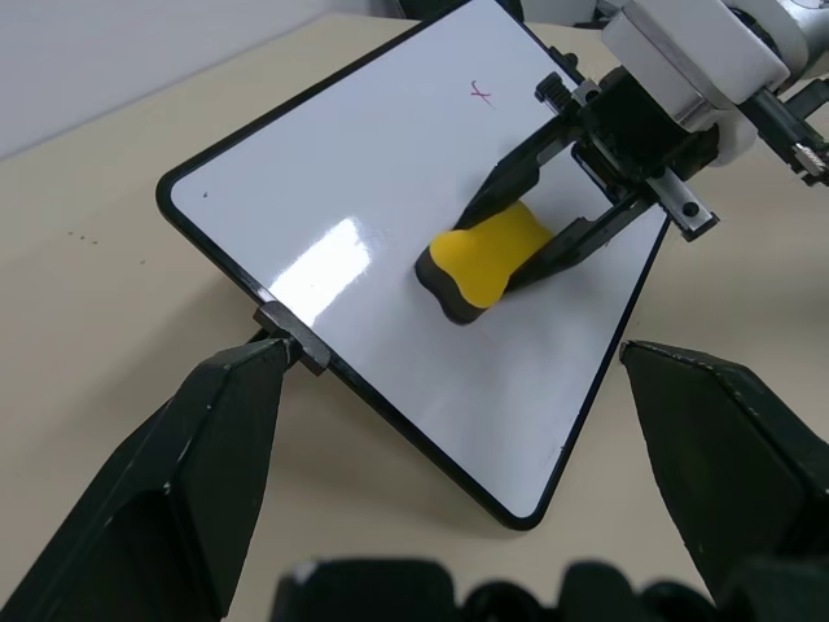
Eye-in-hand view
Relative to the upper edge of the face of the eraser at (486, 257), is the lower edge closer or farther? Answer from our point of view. Closer
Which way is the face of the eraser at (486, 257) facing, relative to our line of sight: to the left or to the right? To the right
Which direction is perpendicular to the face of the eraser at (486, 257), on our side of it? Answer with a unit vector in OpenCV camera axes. [0.36, -0.42, -0.83]
